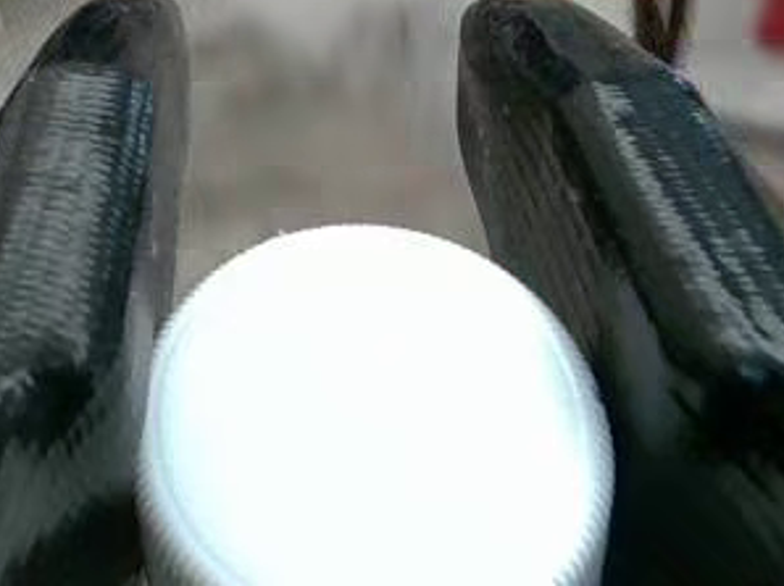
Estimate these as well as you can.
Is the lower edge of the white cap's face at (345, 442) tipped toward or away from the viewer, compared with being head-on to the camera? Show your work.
Normal (right, down, forward): (0.02, -0.39, -0.92)
Result: Toward the viewer
